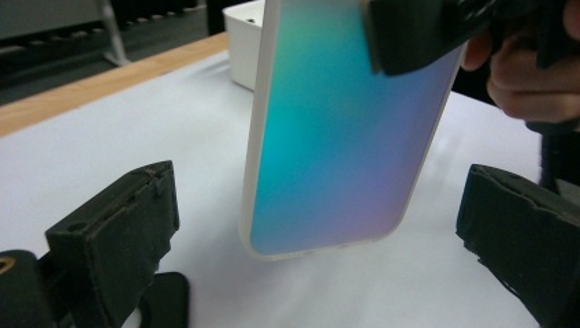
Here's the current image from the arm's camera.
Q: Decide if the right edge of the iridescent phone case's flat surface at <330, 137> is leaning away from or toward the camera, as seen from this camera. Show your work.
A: Normal (right, down, forward): (0.31, 0.52, -0.80)
Result: away from the camera
